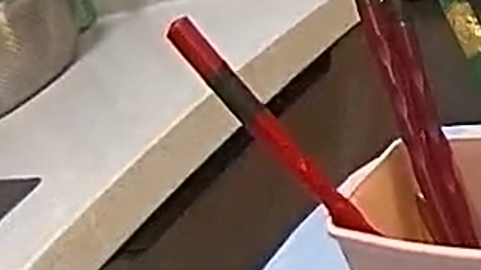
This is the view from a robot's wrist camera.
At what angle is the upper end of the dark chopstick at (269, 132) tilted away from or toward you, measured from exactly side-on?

Toward by 12°.

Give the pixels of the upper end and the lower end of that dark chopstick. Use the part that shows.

(172, 22) and (372, 239)

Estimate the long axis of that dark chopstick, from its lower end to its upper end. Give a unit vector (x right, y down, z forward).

(-0.70, -0.69, -0.17)

